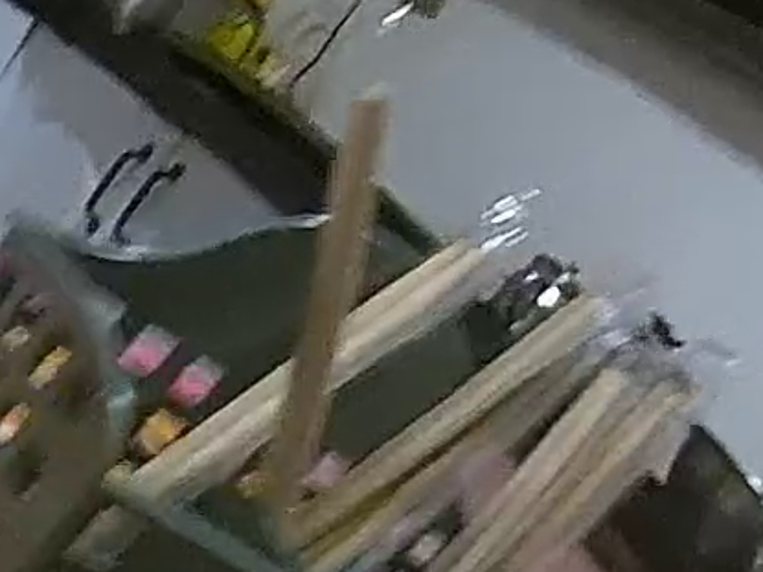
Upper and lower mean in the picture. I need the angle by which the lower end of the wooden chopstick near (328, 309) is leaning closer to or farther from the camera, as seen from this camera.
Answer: 5 degrees farther from the camera
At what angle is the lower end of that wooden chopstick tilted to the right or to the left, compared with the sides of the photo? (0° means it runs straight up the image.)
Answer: 13 degrees to the left
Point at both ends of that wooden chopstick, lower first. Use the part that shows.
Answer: (268, 528) and (372, 87)
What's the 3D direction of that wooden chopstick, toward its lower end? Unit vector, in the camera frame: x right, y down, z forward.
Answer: x=-0.28, y=0.96, z=0.05
